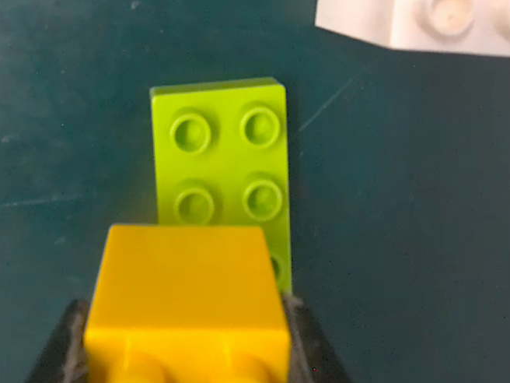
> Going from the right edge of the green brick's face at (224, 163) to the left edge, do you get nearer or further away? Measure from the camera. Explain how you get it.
Normal (right, down, forward): [0.27, 0.31, -0.91]
Result: Nearer.
